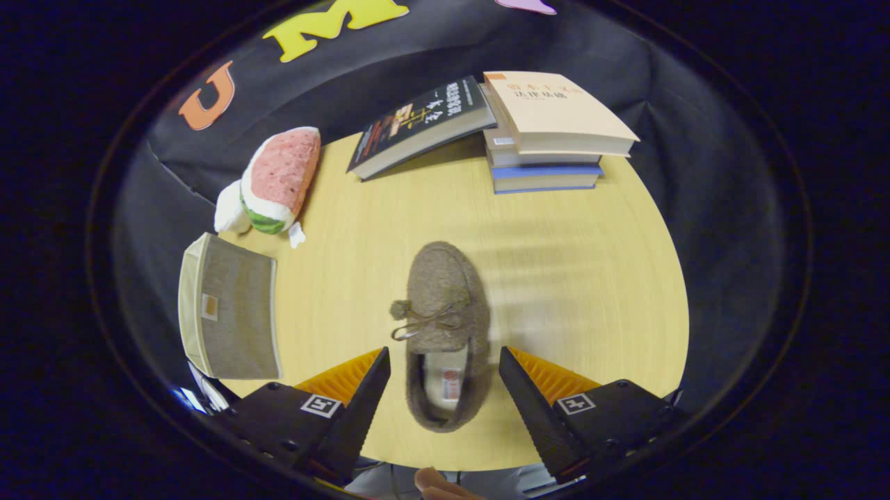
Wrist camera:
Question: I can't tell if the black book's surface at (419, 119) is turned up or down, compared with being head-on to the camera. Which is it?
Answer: up

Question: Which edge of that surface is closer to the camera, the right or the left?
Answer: right

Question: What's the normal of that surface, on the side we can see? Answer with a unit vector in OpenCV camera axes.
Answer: [-0.50, -0.25, -0.83]

